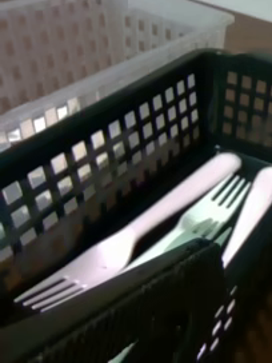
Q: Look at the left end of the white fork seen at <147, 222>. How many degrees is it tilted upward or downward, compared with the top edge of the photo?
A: 38 degrees down
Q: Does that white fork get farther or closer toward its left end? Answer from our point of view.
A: closer
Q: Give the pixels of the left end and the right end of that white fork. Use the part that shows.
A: <30, 314> and <234, 152>
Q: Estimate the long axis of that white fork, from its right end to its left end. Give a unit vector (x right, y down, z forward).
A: (-0.68, 0.52, -0.52)
